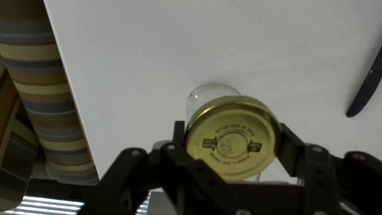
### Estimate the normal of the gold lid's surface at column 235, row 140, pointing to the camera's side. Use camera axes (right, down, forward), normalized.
x=-0.01, y=0.42, z=-0.91

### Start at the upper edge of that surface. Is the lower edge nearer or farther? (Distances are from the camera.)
farther

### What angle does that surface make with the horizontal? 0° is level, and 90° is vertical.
10°

